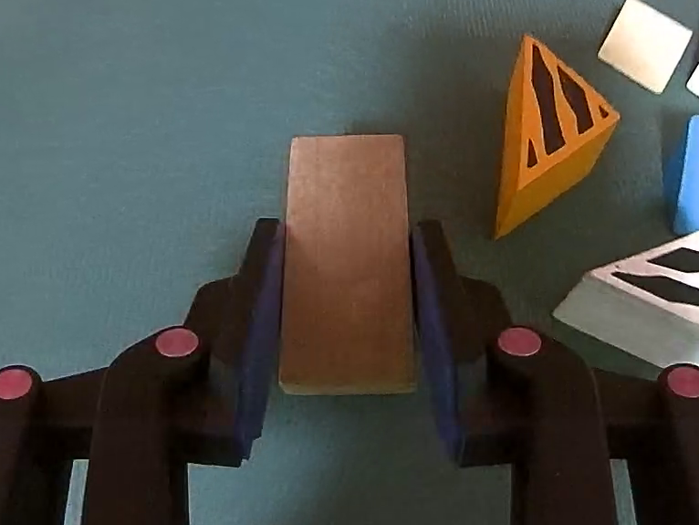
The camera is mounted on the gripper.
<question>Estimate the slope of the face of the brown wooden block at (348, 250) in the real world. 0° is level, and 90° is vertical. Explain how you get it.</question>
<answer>Normal (right, down, forward): (-0.04, -0.33, -0.94)
Up: (-0.02, -0.42, -0.91)
Result: 6°.</answer>
